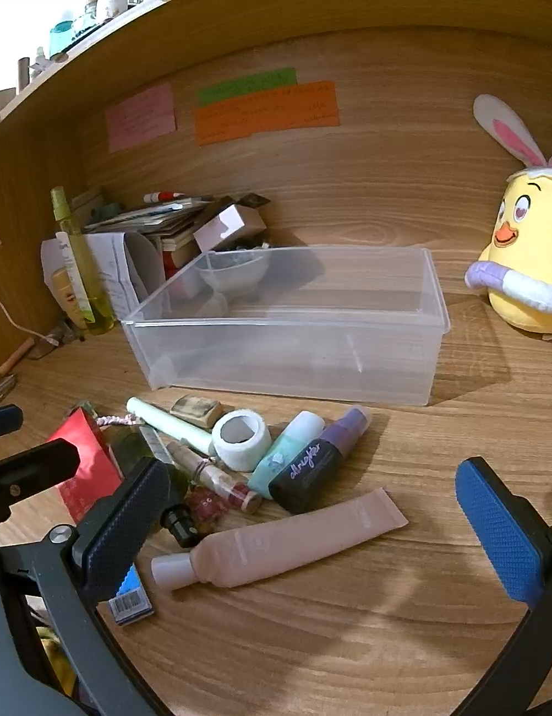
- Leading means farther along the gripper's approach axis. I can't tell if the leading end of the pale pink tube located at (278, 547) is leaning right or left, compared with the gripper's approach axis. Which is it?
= right
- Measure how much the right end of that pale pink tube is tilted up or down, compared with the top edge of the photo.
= up by 16 deg
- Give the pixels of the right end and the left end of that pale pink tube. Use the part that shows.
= (400, 503) and (153, 575)
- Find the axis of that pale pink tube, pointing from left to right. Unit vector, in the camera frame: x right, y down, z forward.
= [0.96, -0.23, 0.14]
